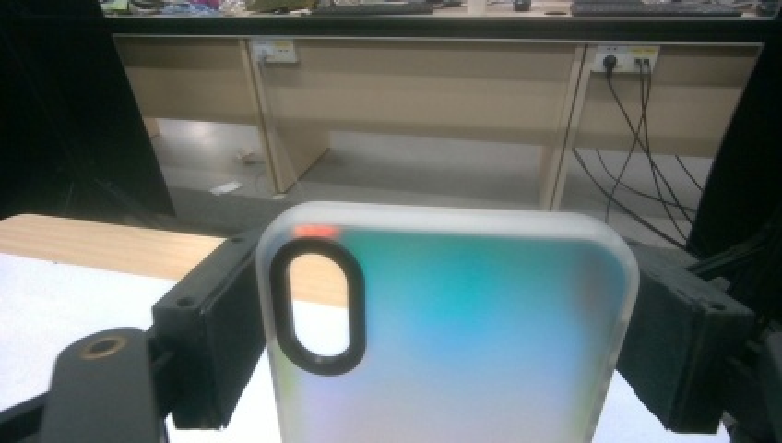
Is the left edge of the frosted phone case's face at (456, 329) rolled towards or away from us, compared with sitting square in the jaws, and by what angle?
3 degrees away
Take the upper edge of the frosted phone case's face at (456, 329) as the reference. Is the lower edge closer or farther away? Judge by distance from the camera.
farther away
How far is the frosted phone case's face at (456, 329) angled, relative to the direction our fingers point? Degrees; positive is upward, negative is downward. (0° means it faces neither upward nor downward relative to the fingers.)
-3
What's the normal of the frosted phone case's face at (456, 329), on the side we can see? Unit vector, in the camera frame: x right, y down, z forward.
[-0.05, 0.35, -0.94]
